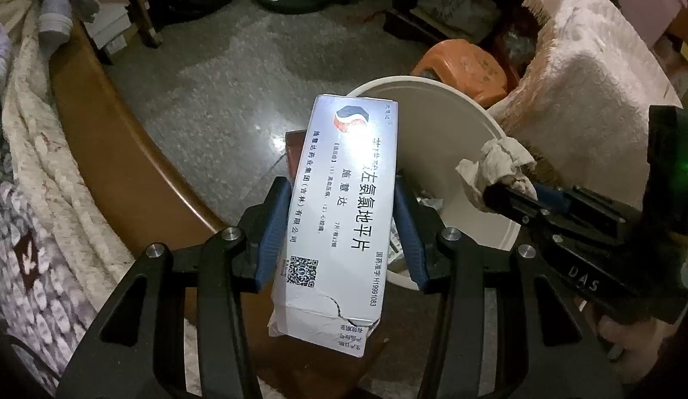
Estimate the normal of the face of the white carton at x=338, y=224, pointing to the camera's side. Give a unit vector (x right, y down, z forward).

x=-0.10, y=-0.29, z=-0.95

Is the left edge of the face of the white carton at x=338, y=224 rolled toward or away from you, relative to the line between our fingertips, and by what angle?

7 deg away.

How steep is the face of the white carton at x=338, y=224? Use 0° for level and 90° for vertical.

15 deg.

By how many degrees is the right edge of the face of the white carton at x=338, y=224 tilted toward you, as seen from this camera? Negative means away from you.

7

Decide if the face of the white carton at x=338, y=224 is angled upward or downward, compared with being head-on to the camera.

Up.

